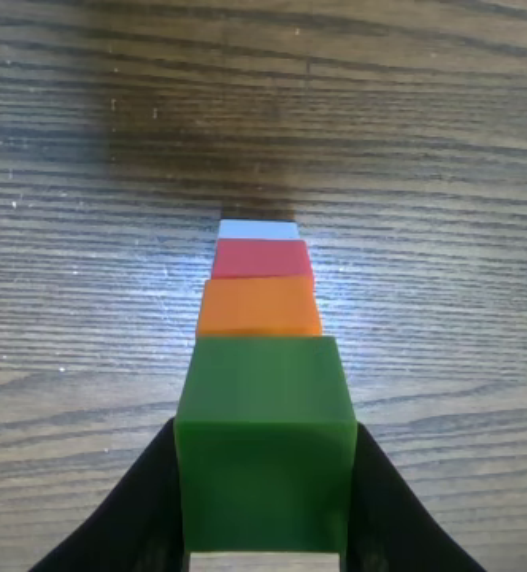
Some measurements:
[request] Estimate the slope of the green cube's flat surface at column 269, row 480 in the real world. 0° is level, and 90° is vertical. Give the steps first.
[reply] Normal (right, down, forward): [0.00, 0.26, -0.96]
Up: [0.02, 0.39, -0.92]
Result: 8 deg
